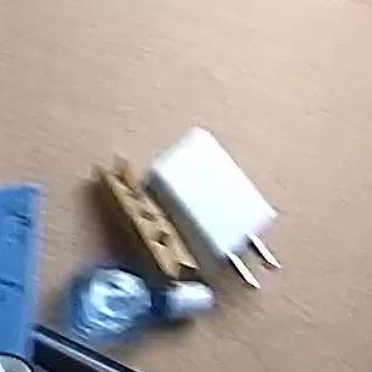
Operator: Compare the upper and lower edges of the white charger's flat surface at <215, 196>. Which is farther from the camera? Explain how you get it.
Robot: Normal (right, down, forward): x=0.33, y=-0.42, z=-0.85
Result: Upper
